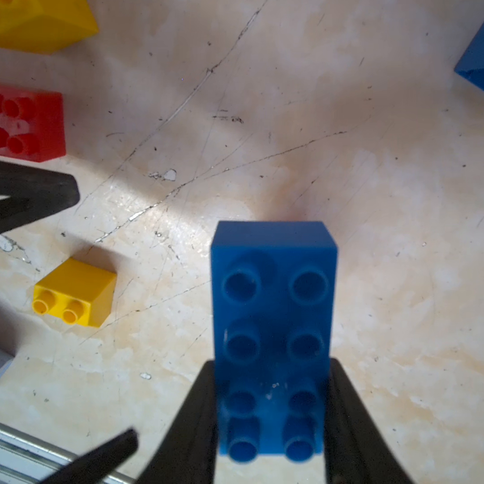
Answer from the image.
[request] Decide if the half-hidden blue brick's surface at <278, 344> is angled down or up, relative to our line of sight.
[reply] down
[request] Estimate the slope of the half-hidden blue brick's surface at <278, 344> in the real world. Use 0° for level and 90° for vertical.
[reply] 11 deg
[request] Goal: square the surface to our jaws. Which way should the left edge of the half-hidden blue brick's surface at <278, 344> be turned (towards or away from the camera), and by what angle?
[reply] turn it away from the camera by 2 deg
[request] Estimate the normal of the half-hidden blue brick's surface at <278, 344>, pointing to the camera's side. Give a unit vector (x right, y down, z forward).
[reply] x=-0.03, y=0.26, z=-0.96
